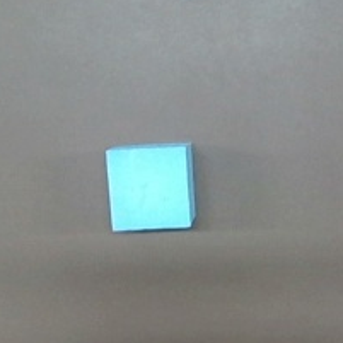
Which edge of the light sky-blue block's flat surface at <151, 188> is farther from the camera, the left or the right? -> Left
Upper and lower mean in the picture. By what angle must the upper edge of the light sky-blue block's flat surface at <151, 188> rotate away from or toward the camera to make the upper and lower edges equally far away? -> Turn it away from the camera by 6°
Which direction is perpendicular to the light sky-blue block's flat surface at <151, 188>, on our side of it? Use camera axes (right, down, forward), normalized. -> [-0.14, 0.07, -0.99]
